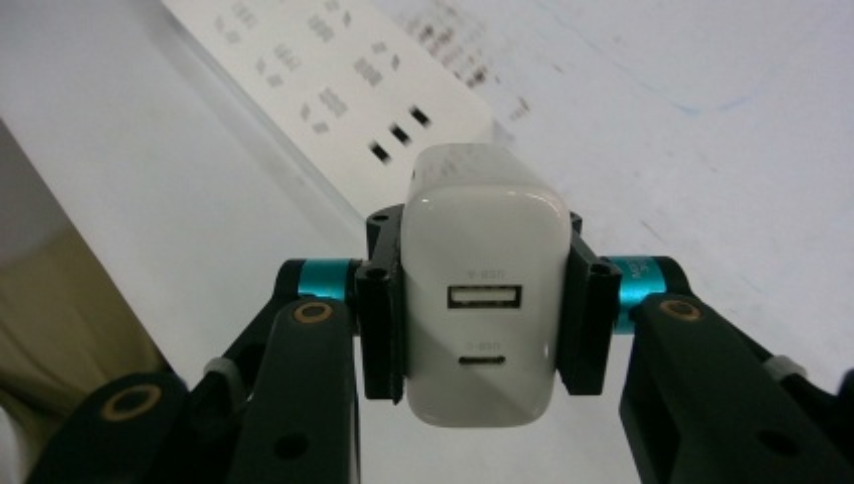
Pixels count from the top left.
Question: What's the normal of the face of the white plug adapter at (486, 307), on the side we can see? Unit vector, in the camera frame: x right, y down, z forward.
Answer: x=-0.01, y=0.28, z=-0.96

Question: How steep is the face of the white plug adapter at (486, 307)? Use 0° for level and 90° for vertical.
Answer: 31°

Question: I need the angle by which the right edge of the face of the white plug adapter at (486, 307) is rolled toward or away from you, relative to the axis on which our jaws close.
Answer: toward by 1°

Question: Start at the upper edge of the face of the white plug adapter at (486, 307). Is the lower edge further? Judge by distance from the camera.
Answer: yes

